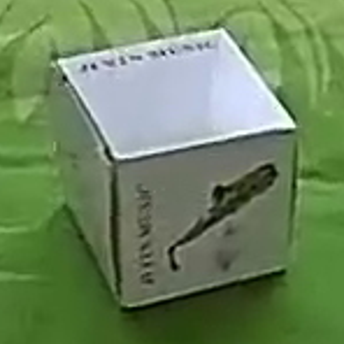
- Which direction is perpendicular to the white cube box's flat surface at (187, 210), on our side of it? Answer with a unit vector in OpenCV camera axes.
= [0.34, 0.55, -0.76]
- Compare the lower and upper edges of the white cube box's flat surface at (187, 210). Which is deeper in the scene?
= lower
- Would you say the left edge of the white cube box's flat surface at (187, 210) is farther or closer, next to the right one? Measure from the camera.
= closer
